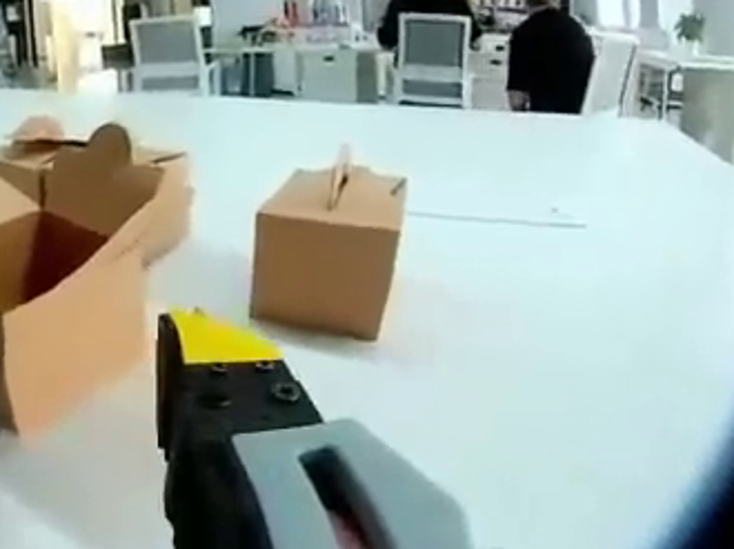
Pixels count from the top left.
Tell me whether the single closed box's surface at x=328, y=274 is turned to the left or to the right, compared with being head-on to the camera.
left
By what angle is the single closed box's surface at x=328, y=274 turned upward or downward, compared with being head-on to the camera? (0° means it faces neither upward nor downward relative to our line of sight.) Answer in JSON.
{"direction": "down", "degrees": 30}
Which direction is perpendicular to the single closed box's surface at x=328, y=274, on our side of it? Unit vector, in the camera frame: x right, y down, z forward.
(-0.14, 0.50, -0.86)
